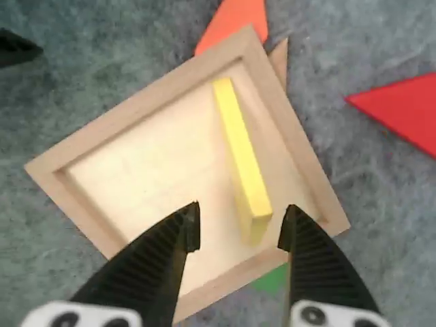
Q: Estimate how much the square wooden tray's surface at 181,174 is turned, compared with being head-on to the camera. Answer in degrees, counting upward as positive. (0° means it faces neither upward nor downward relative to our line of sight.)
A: -21
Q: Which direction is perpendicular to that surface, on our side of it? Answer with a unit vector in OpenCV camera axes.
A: x=0.12, y=0.33, z=-0.94
